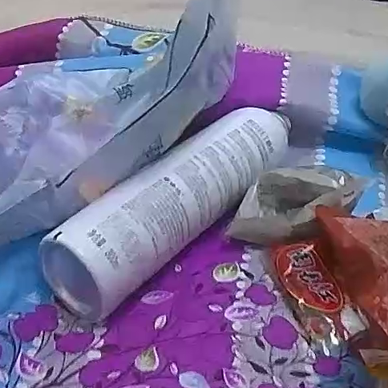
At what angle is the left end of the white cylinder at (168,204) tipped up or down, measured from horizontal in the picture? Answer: 39 degrees down.
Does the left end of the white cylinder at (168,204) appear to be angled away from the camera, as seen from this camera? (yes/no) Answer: No.
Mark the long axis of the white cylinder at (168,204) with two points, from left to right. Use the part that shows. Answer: (58,298) and (284,117)
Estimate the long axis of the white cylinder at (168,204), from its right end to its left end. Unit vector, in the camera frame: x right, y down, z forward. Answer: [-0.61, 0.47, -0.64]
